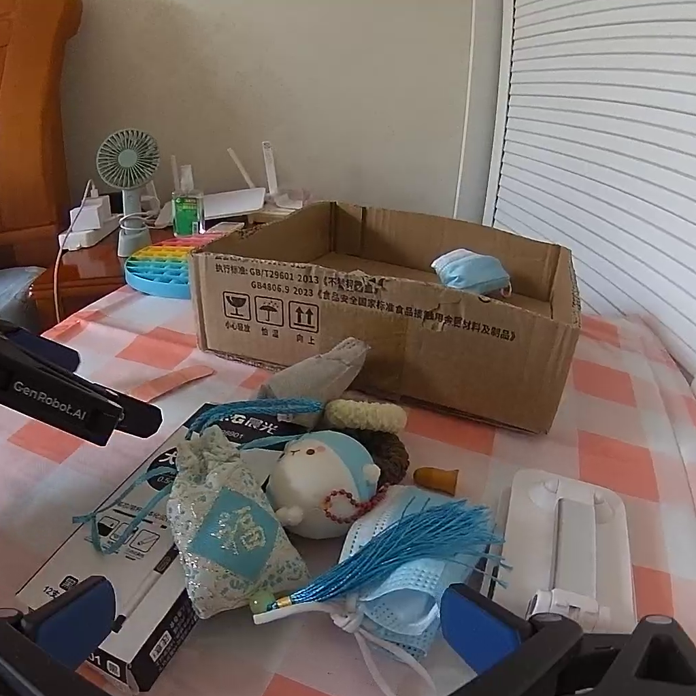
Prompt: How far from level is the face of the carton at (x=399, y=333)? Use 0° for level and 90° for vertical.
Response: 90 degrees

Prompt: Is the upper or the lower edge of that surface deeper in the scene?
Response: the lower edge

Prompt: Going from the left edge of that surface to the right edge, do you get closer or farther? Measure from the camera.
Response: closer

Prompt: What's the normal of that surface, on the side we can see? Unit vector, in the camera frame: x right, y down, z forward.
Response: x=-0.34, y=0.41, z=-0.84

